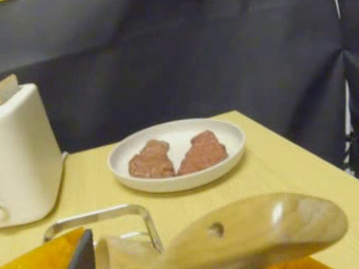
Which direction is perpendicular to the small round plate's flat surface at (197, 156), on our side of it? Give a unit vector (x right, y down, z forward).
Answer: [-0.24, -0.87, -0.43]
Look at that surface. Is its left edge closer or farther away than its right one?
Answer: Farther away
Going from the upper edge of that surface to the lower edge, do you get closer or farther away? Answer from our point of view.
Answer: Closer
